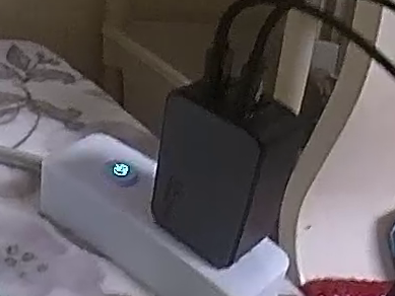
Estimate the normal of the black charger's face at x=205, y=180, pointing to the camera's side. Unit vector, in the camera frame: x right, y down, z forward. x=-0.50, y=0.36, z=-0.79
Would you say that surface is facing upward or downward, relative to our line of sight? downward
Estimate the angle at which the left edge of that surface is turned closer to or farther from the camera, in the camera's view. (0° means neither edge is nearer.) farther from the camera by 33°
